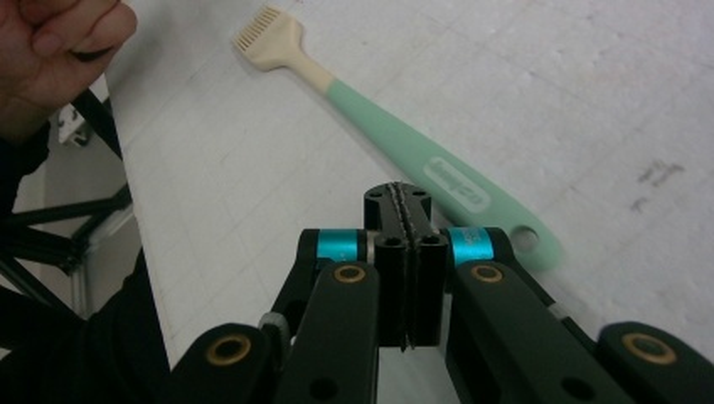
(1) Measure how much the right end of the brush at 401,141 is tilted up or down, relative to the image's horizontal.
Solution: down by 39°
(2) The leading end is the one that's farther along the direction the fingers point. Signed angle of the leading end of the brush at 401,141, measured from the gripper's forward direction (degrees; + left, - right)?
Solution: 36
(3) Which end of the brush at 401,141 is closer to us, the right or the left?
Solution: the right end
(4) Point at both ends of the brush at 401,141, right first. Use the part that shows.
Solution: 554,265 and 247,17
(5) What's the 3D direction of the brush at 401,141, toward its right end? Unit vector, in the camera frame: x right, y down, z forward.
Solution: x=0.54, y=0.60, z=-0.59
